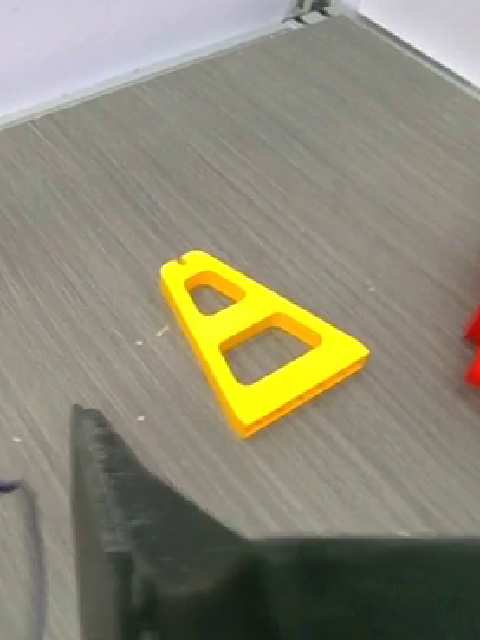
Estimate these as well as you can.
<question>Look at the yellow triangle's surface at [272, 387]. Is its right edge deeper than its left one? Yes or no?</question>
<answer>Yes</answer>
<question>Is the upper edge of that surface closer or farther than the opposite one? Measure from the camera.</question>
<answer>Farther</answer>
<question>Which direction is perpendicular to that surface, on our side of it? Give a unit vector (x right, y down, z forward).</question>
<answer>(0.16, -0.64, -0.75)</answer>
